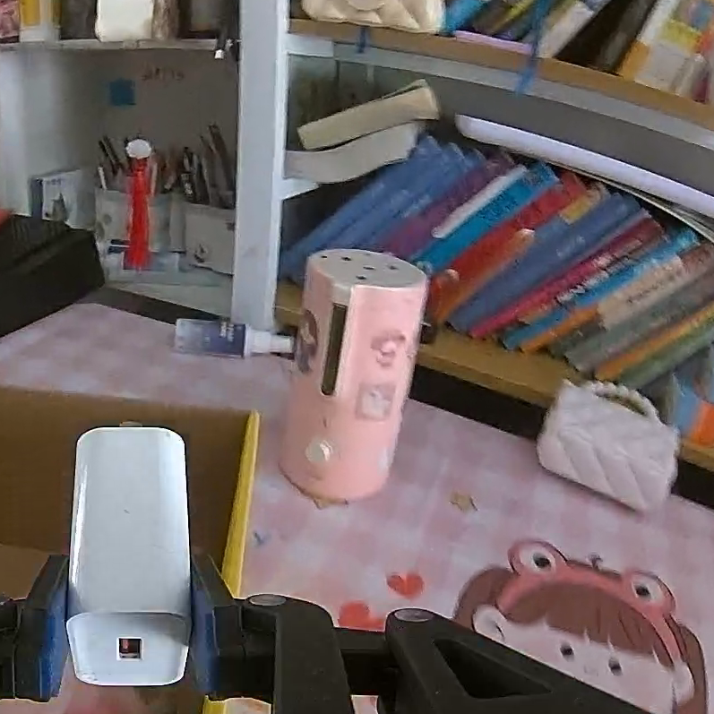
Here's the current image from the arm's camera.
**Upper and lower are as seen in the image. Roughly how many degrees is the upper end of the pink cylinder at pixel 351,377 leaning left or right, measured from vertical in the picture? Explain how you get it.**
Ends: upper 369,251; lower 328,503
Result: 9° right.

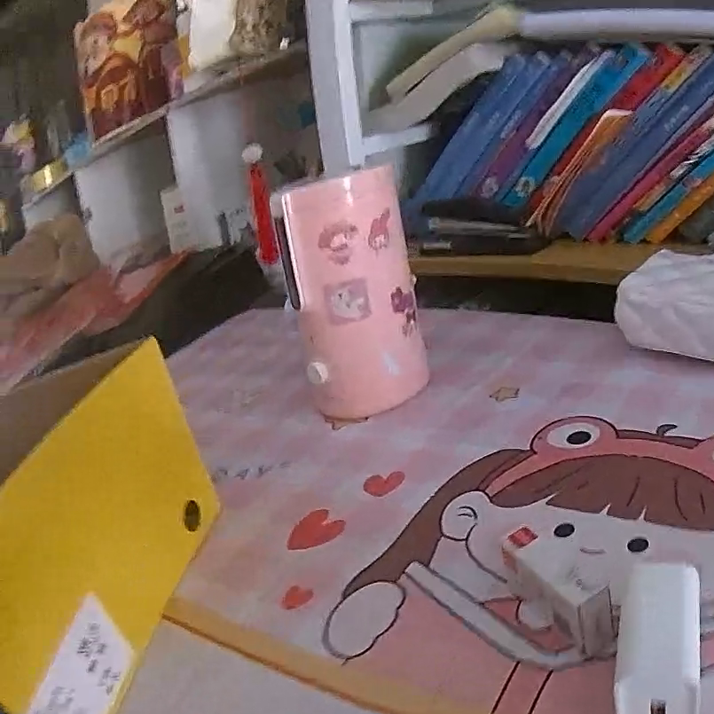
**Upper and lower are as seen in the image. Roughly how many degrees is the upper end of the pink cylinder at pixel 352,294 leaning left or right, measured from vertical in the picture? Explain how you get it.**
Ends: upper 338,174; lower 373,414
Result: 8° left.

